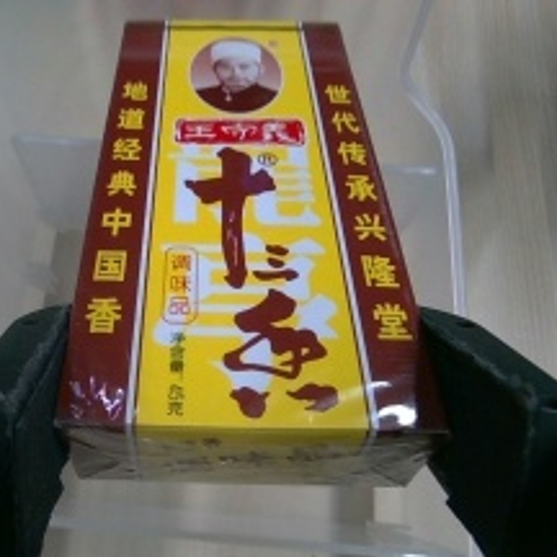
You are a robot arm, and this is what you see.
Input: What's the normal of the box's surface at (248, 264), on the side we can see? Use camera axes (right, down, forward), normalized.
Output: [0.13, -0.58, -0.80]
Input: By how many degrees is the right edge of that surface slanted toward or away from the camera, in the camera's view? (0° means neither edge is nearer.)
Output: 6 degrees away
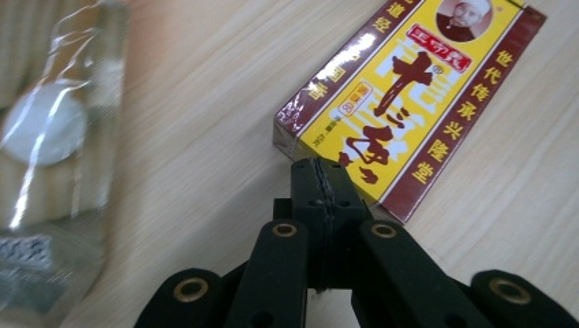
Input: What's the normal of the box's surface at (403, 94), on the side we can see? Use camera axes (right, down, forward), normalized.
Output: [0.05, -0.27, -0.96]
